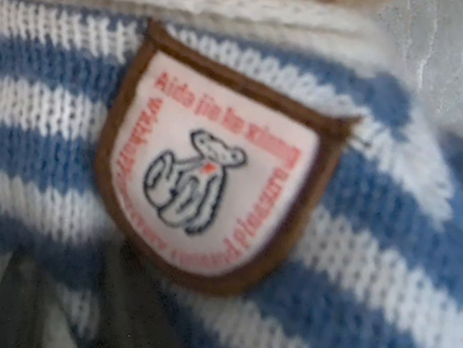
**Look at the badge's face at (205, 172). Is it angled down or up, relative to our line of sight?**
Down.

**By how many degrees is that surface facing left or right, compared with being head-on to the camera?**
Left by 3 deg.

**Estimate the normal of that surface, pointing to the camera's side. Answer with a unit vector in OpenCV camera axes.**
(-0.01, 0.18, -0.98)

